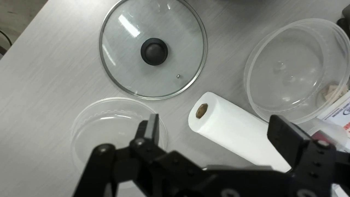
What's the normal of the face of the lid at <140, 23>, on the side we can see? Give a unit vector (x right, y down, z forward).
x=0.12, y=0.39, z=-0.91
